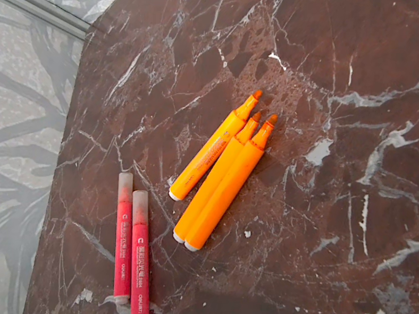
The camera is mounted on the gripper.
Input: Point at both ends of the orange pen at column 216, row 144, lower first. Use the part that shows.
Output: column 172, row 198 and column 260, row 90
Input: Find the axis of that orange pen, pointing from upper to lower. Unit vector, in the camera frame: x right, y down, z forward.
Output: [-0.60, 0.68, 0.42]
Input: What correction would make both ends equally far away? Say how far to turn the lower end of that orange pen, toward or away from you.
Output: turn it toward me by 23 degrees
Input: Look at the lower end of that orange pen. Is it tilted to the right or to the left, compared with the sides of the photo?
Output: to the left
